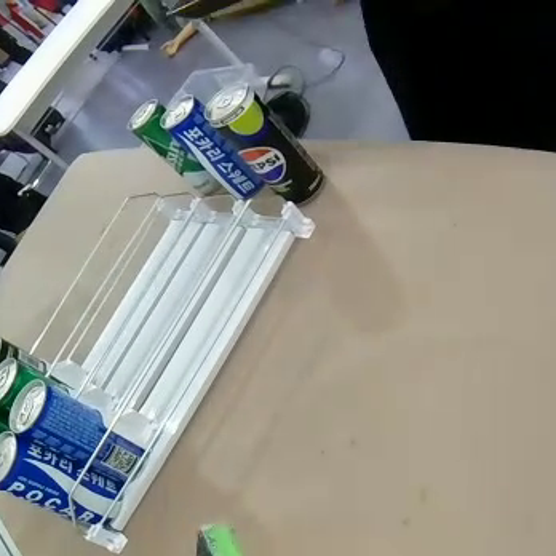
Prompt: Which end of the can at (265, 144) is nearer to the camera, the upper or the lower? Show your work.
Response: Ends: upper (218, 92); lower (310, 198)
Axis, lower to upper (right, down, forward): [-0.54, -0.57, -0.61]
Result: the upper end

